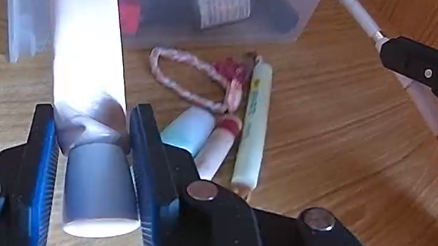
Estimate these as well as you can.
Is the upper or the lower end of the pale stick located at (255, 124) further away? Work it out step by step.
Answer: Ends: upper (263, 58); lower (243, 189)
Axis, lower to upper (right, down, forward): x=0.17, y=-0.72, z=0.67
Result: upper
